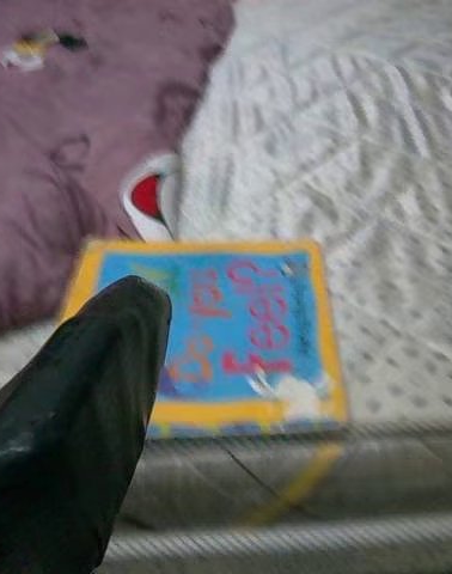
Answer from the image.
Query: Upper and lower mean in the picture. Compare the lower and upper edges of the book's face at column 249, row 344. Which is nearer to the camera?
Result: Lower
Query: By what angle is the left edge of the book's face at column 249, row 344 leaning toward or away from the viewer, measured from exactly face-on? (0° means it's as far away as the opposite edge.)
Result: Away by 1 degree
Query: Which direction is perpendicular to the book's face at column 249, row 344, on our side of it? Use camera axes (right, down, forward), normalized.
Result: (-0.04, -0.68, -0.73)
